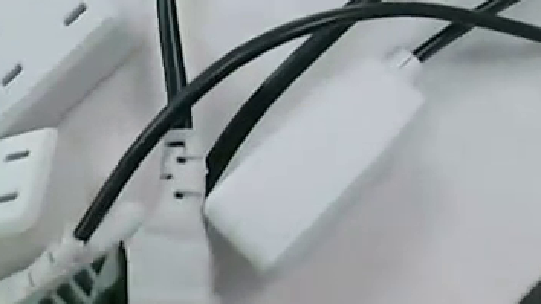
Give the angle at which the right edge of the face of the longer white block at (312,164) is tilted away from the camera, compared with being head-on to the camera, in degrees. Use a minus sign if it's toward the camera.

-1

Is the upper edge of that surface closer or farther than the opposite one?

farther

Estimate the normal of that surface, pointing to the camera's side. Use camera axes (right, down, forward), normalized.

(-0.07, -0.25, -0.97)

